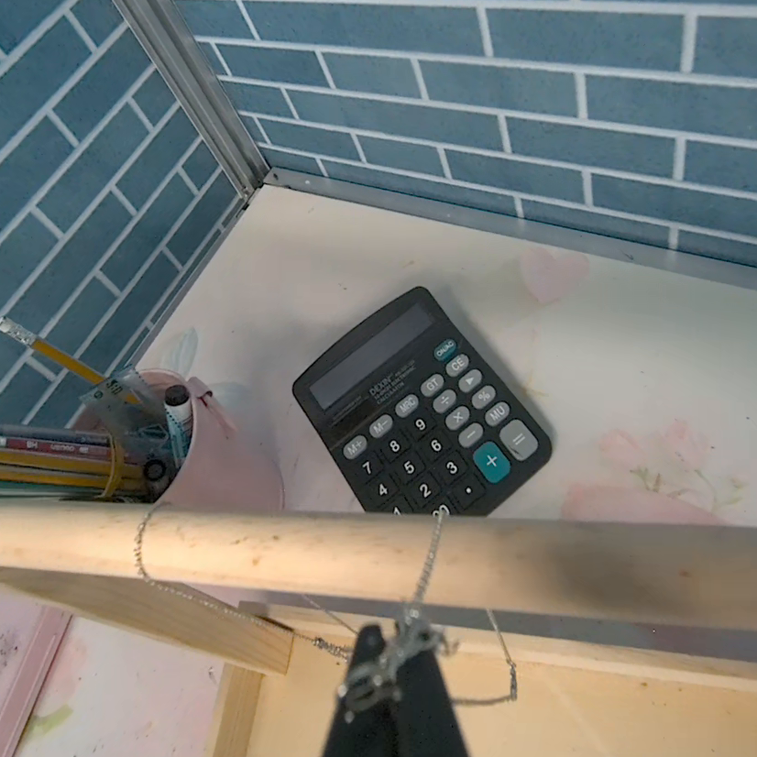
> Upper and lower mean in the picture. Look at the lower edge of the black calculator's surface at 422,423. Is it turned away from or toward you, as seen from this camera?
toward me
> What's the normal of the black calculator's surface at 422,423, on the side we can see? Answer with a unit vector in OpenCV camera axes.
[-0.22, -0.36, -0.91]
